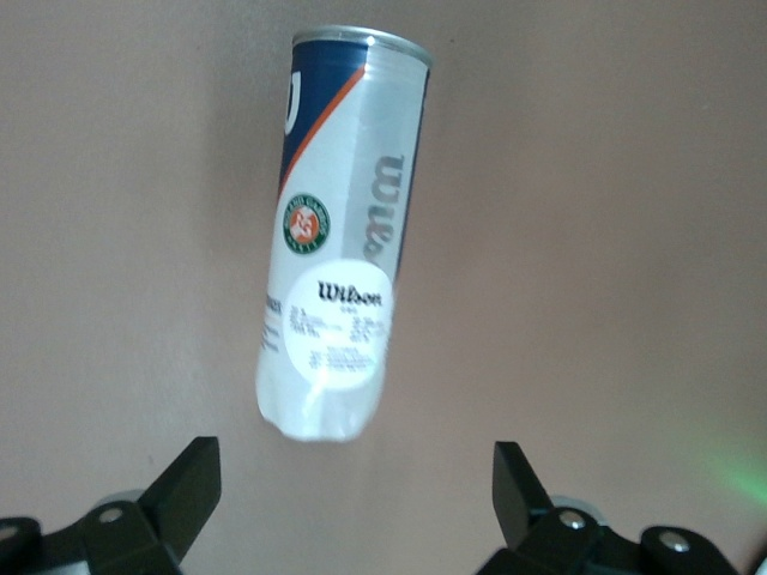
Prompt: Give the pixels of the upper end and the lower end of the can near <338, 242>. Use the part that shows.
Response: <366, 28> and <313, 441>

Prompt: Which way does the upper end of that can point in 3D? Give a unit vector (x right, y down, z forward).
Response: (0.14, -0.97, -0.17)

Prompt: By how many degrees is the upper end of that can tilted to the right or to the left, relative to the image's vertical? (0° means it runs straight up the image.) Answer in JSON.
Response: {"direction": "right", "degrees": 7}

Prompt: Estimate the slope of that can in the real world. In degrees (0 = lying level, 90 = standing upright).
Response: 0°

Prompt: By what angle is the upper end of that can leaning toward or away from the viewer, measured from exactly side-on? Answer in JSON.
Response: {"direction": "toward", "degrees": 6}

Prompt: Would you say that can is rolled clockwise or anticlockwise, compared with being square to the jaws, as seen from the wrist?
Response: clockwise

